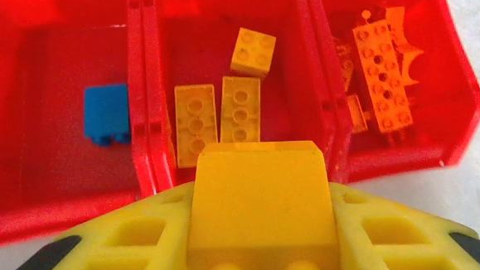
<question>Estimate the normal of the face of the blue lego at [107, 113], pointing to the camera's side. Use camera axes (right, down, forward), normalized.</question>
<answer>(0.07, -0.16, -0.99)</answer>
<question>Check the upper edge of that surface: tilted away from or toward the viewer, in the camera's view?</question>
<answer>Away from the viewer.</answer>
